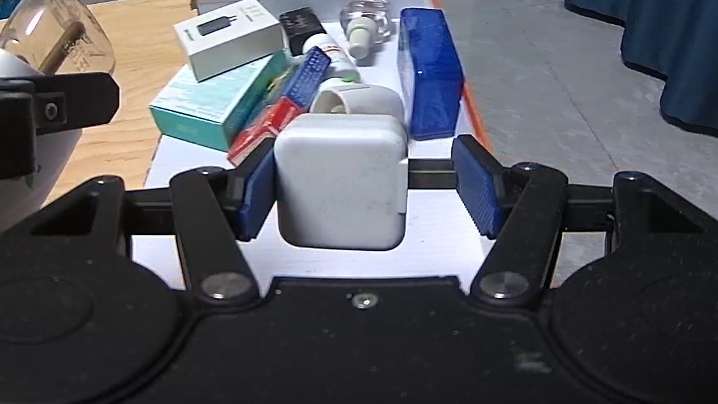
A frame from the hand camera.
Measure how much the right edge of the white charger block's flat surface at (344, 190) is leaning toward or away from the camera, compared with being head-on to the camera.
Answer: 5° toward
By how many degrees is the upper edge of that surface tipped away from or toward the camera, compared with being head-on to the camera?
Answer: 20° toward
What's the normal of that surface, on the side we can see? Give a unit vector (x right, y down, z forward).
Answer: (-0.06, 0.36, -0.93)
